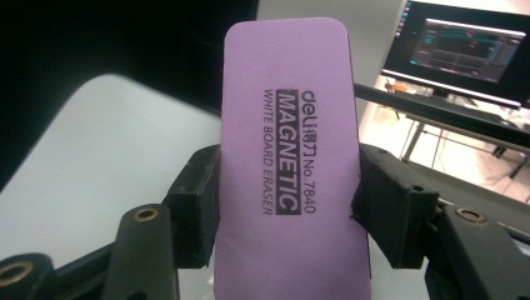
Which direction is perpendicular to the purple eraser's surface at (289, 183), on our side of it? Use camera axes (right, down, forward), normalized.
x=-0.04, y=-0.12, z=-0.99
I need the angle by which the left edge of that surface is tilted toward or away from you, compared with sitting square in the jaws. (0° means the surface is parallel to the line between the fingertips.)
3° away from me
